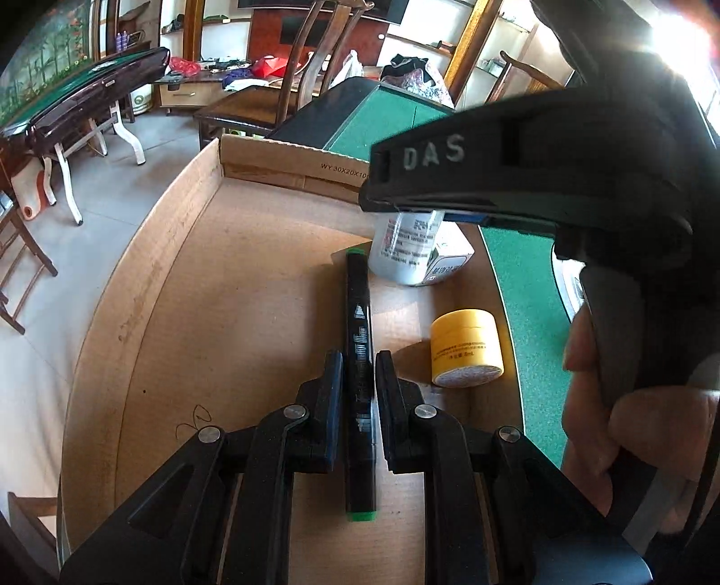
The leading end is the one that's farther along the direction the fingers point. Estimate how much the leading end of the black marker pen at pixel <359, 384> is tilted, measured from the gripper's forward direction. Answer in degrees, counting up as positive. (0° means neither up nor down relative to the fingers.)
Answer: 37
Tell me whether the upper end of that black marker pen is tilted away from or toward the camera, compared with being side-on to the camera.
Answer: Away
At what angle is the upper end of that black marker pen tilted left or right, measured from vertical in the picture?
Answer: 1 degree left
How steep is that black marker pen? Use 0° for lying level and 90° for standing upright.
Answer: 6 degrees
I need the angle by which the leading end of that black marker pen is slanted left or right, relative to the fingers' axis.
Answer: 0 degrees
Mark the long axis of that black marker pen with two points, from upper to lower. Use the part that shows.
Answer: <357, 246> and <360, 520>
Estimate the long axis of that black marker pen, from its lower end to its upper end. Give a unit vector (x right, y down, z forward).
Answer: [-0.01, -0.79, 0.62]
